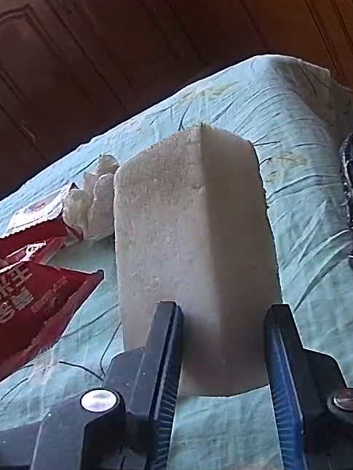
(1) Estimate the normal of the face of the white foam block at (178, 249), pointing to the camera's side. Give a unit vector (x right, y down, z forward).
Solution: x=-0.72, y=-0.09, z=-0.68
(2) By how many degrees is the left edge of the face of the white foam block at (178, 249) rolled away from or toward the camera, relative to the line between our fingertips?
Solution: Away by 41 degrees.
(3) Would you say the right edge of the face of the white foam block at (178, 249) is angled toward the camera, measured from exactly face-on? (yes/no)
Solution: Yes.
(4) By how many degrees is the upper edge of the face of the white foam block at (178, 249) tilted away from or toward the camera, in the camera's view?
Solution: Away by 5 degrees.
